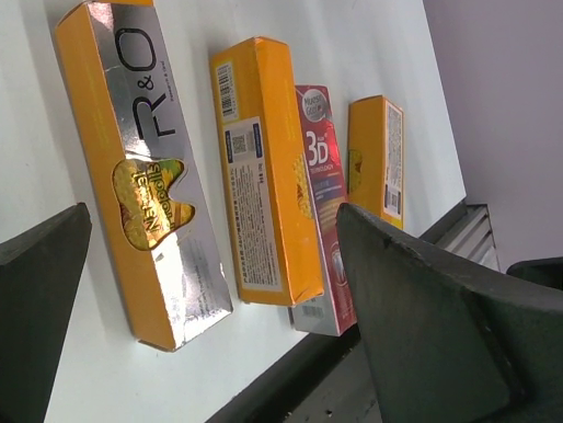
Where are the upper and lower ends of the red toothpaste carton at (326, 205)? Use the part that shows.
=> (312, 84) and (340, 335)
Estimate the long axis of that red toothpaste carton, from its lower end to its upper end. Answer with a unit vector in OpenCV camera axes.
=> x=-0.09, y=-1.00, z=0.03
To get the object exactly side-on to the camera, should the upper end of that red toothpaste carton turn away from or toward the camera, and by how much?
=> turn it 2 degrees toward the camera
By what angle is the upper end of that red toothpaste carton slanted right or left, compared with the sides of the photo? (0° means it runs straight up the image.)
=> 6 degrees left
